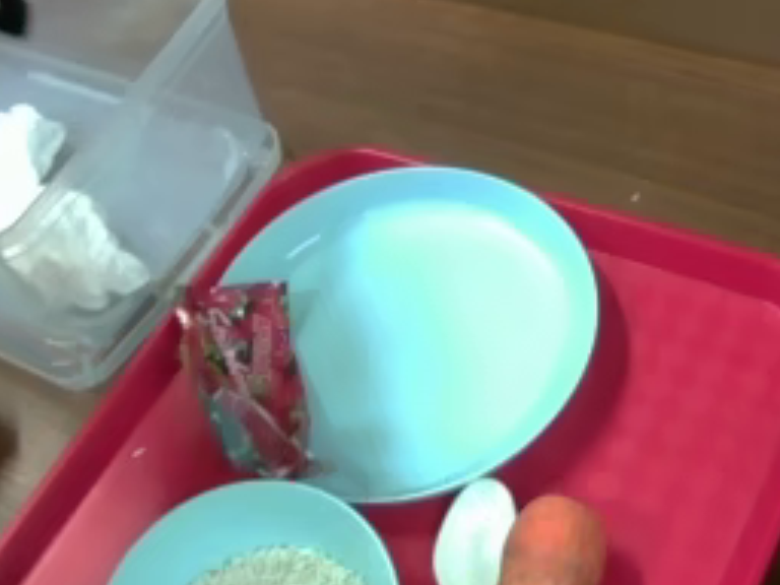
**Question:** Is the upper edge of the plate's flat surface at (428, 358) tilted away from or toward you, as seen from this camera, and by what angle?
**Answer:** 34 degrees away.

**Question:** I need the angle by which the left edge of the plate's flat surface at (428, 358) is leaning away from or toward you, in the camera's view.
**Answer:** 14 degrees away.

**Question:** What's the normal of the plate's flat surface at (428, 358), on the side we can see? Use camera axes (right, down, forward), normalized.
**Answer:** [-0.23, -0.60, -0.77]

